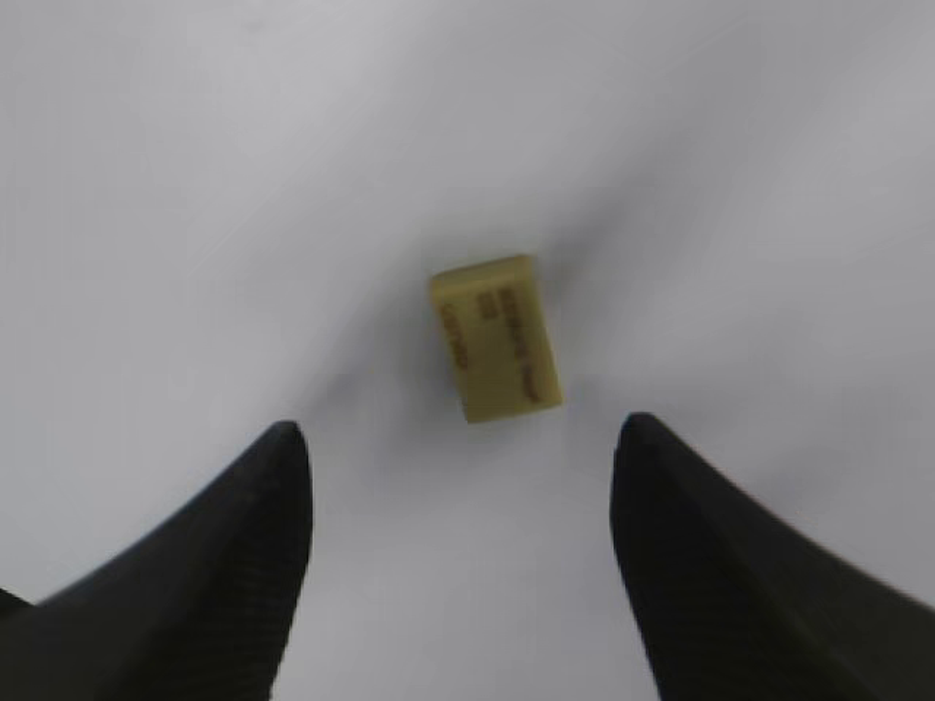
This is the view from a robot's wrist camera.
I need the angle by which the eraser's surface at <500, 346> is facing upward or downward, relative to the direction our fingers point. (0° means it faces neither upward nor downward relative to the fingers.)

0°

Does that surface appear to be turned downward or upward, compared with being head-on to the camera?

Downward

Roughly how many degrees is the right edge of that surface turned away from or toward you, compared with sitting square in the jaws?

Toward me by 1°

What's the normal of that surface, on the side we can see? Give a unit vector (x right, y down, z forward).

x=0.00, y=0.45, z=-0.89

